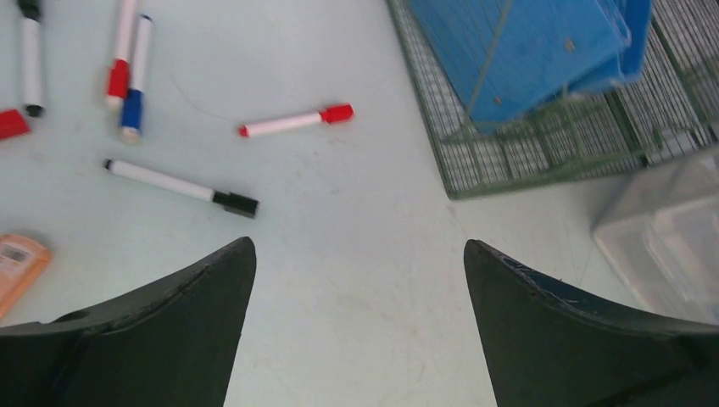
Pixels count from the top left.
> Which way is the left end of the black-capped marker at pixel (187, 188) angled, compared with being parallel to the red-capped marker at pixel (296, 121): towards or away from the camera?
away from the camera
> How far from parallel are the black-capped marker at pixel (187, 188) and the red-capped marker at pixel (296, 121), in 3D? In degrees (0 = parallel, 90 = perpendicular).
36 degrees
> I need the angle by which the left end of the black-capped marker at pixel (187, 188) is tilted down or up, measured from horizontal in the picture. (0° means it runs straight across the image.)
up by 17 degrees
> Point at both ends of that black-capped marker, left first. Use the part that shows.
(104, 162) and (257, 209)
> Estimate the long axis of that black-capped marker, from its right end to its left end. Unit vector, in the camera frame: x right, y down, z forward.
x=-0.91, y=-0.31, z=-0.26
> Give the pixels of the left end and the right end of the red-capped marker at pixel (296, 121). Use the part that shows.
(238, 133) and (353, 110)
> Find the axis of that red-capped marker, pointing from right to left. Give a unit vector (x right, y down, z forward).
x=-0.85, y=0.28, z=-0.45
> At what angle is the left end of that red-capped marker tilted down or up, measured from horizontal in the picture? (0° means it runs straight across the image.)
down by 11 degrees
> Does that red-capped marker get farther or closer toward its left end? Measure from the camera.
closer
